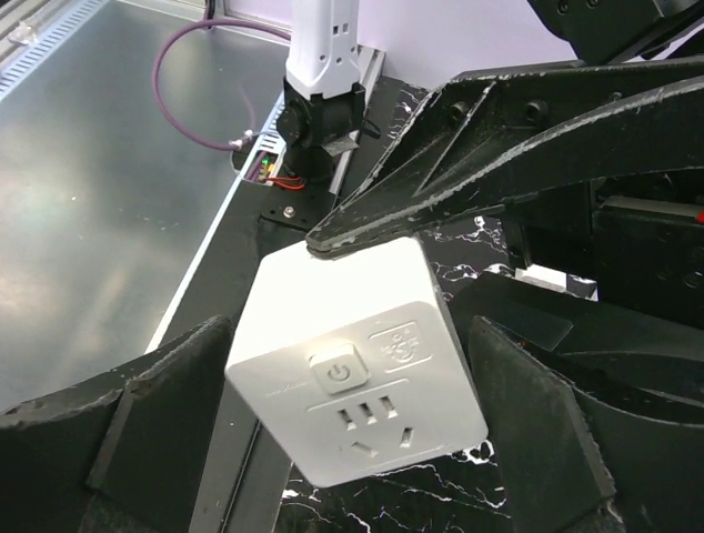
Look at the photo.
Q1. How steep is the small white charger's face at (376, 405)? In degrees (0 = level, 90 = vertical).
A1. 59°

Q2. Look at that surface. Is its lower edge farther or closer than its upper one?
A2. farther

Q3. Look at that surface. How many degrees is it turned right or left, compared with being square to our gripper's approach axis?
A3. right by 1°

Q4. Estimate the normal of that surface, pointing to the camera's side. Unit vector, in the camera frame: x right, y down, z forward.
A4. [0.01, 0.46, -0.89]

